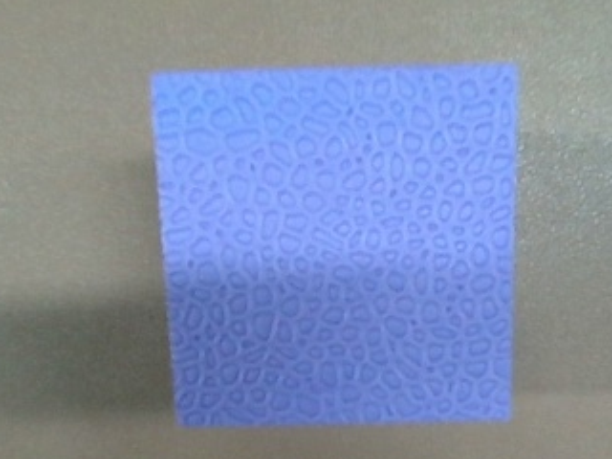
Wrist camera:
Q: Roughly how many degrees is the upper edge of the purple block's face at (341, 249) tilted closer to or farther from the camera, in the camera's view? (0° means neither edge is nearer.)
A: 2° farther
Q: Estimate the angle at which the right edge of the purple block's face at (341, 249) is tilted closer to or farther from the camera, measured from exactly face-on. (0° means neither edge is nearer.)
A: 3° closer
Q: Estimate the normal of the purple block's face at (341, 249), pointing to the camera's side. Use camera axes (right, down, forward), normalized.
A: x=-0.09, y=-0.05, z=-0.99
